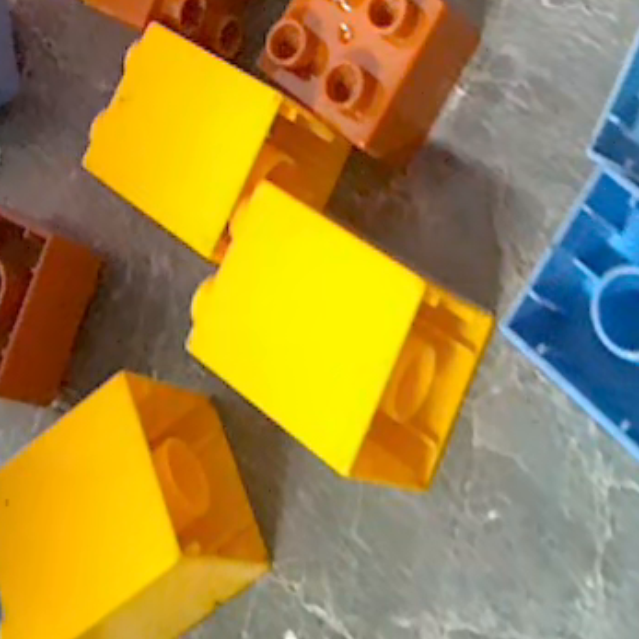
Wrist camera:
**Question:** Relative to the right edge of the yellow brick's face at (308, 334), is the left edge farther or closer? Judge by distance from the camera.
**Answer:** Farther

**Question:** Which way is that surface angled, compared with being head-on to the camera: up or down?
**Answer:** Up

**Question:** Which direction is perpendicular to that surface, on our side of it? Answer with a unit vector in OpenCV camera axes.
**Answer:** [-0.47, -0.15, -0.87]

